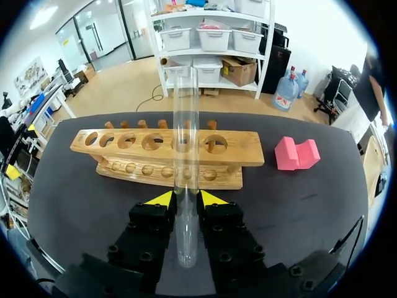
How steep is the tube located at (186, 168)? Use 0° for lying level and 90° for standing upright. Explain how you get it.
Ends: lower (188, 267); upper (186, 66)
Axis, upper to lower (right, down, forward): x=0.01, y=0.99, z=-0.11
Up: x=-0.01, y=-0.51, z=-0.86
Result: 25 degrees
